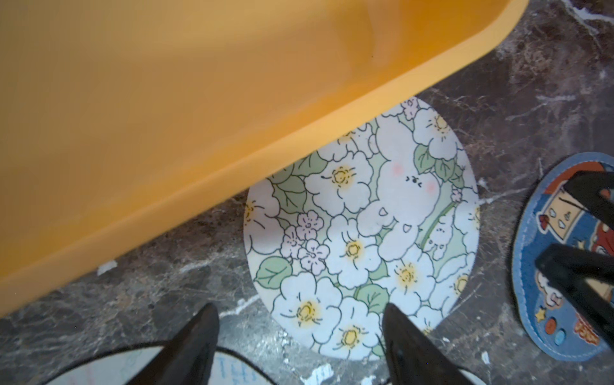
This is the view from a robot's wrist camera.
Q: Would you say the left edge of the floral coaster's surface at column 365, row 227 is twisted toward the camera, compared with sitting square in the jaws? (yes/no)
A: Yes
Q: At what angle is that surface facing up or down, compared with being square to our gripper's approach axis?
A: 25 degrees up
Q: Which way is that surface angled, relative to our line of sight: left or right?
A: Right
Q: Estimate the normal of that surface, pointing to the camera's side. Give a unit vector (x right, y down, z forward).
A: x=0.24, y=0.04, z=-0.97
